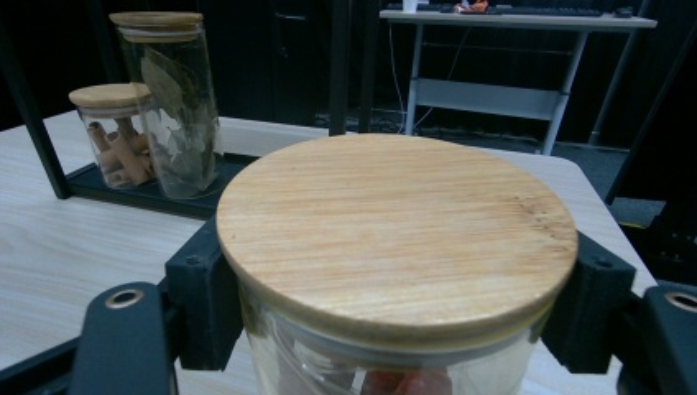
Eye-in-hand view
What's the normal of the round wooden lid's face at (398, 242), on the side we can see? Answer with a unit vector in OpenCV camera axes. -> x=0.03, y=-0.84, z=-0.54
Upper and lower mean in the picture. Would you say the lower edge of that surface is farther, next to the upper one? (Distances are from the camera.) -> no
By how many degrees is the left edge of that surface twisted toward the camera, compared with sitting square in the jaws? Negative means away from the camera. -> 1
